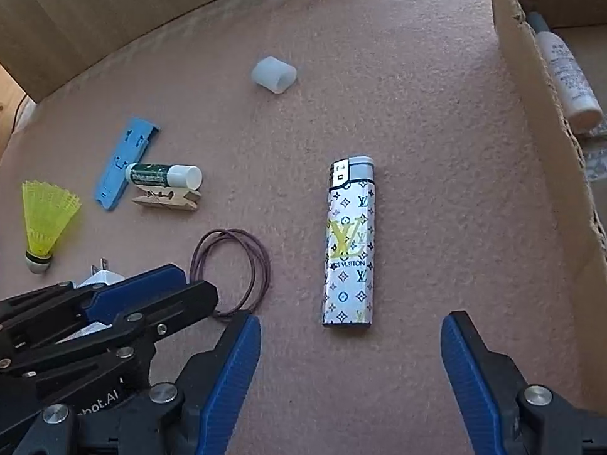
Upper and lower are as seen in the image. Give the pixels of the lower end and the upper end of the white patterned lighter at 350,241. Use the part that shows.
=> 345,328 and 354,155
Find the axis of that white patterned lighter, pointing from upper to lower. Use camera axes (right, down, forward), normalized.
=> (-0.09, 0.94, -0.33)
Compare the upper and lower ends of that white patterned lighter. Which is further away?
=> the upper end
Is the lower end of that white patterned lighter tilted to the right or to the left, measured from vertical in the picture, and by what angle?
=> 3° to the left
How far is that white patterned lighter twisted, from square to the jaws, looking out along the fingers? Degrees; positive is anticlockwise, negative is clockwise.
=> -3
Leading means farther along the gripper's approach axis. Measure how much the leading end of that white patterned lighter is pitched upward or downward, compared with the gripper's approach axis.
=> 54° upward
